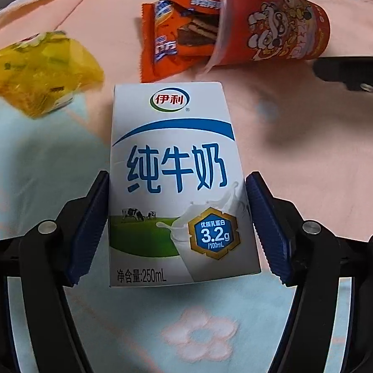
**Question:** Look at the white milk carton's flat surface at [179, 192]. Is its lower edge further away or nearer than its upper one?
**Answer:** Nearer

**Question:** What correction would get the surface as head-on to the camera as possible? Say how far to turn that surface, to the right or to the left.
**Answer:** Turn it 3 degrees to the left

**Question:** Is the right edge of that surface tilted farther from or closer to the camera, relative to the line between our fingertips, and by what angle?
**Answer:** 2 degrees farther from the camera

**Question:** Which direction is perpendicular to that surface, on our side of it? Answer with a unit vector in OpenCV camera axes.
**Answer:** (0.07, -0.34, -0.94)

